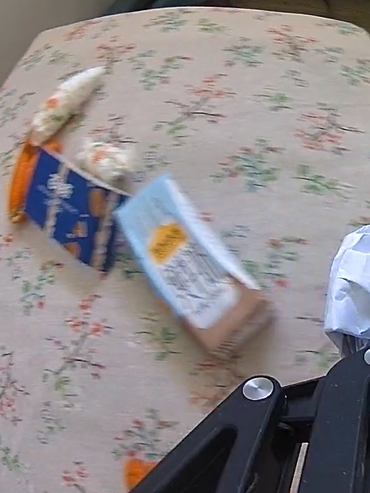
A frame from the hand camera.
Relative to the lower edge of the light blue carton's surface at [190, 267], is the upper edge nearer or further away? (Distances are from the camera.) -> Further away.
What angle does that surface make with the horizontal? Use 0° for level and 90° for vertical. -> 9 deg.
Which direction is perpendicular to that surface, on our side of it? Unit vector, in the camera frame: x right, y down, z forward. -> (-0.36, -0.38, -0.85)
